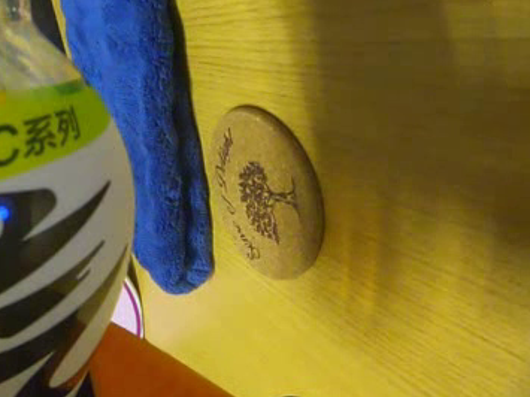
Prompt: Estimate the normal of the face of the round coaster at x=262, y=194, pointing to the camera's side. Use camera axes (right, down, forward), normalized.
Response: x=-0.79, y=0.37, z=-0.48

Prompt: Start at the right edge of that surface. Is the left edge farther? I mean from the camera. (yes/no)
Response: yes

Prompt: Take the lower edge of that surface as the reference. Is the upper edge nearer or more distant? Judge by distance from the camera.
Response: nearer

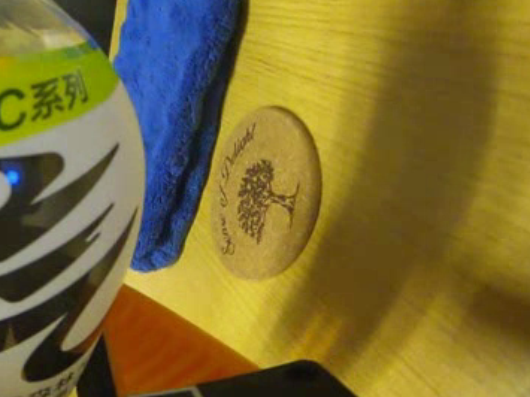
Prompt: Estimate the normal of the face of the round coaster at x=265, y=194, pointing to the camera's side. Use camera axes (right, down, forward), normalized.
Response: x=-0.83, y=0.04, z=-0.55

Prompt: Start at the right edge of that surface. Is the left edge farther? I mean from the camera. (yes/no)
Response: yes

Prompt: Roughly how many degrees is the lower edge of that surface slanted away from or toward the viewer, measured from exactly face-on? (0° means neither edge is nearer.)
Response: 4 degrees away

